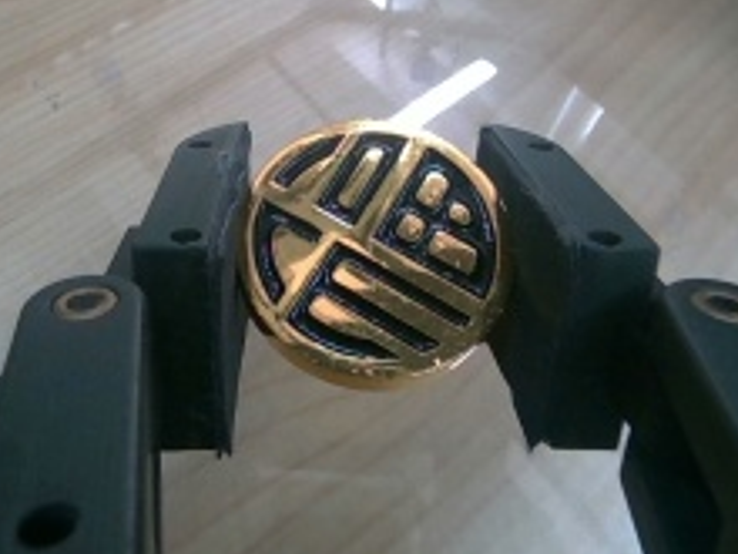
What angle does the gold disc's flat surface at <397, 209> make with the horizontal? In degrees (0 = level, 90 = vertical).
5°

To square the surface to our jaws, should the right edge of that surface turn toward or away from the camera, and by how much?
turn it 3° away from the camera

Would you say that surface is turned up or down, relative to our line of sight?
up

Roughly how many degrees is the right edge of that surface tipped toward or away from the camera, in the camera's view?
4° away

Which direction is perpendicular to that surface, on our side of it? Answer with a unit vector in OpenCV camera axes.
x=0.03, y=-0.39, z=-0.92

